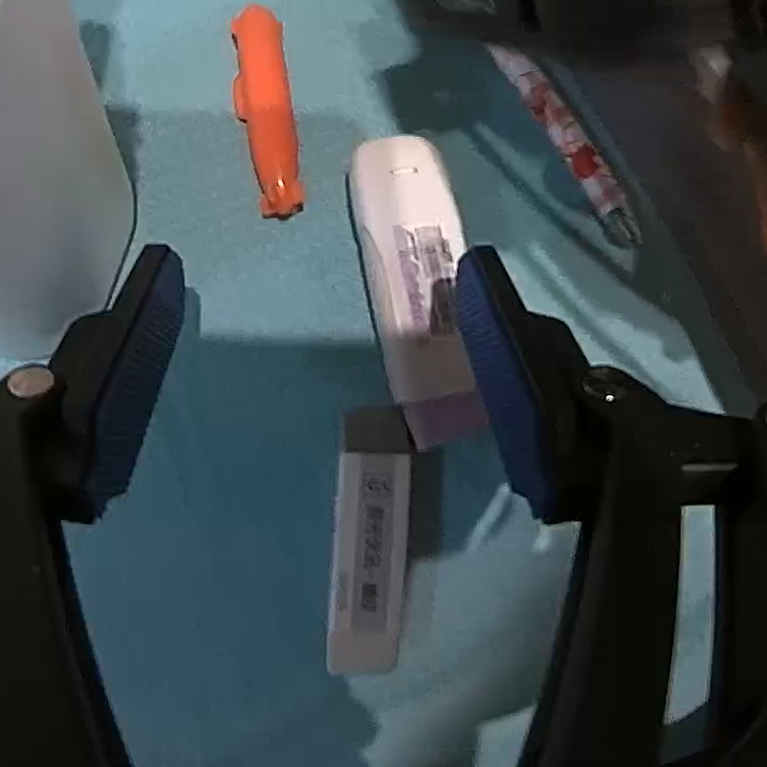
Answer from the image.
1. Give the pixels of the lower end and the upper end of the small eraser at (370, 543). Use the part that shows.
(361, 675) and (377, 408)
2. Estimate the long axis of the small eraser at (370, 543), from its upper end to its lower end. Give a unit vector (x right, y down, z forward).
x=-0.03, y=0.98, z=-0.17
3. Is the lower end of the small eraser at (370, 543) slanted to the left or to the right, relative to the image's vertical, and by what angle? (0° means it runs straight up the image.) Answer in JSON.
{"direction": "left", "degrees": 3}
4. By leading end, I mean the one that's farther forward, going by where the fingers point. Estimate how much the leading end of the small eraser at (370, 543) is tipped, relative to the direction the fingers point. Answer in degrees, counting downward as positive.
-39
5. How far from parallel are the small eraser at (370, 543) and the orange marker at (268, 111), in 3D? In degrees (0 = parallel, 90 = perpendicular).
15 deg
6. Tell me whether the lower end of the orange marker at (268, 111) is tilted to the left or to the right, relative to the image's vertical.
right
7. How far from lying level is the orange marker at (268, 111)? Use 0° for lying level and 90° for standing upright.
2 deg
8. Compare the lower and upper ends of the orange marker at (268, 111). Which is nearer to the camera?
lower
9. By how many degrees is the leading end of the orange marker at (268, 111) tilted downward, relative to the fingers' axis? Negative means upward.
-43
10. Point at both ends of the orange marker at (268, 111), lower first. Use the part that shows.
(286, 217) and (251, 5)
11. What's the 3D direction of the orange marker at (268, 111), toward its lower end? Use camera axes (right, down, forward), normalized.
x=0.21, y=0.97, z=-0.08
